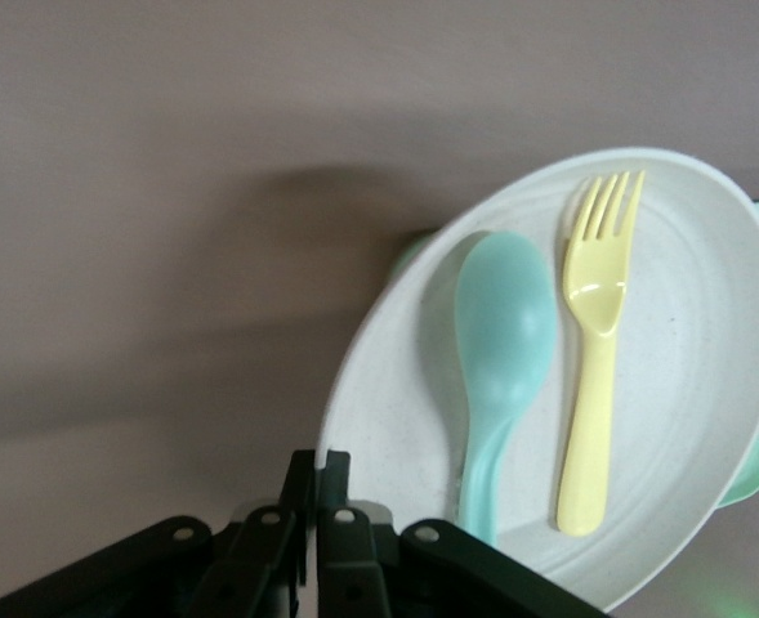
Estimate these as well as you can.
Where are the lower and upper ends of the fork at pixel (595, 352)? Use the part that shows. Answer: (585, 538) and (604, 172)
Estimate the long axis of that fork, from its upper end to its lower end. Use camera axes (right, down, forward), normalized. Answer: (0.10, 0.94, 0.33)
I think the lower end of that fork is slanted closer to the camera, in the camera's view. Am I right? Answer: no
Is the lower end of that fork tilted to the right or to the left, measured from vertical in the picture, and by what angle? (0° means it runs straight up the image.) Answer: 3 degrees to the left
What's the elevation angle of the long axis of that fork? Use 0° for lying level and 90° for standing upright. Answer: 2 degrees
